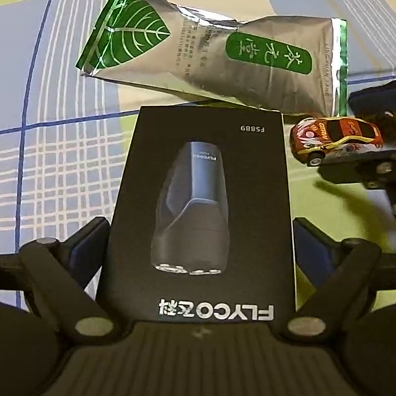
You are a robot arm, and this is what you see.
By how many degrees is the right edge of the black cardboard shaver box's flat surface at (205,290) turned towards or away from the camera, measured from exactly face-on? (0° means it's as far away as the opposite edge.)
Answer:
0°.
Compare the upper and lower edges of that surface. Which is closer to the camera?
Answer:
Lower.
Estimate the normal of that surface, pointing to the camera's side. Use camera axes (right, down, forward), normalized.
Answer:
x=-0.01, y=-0.43, z=-0.90
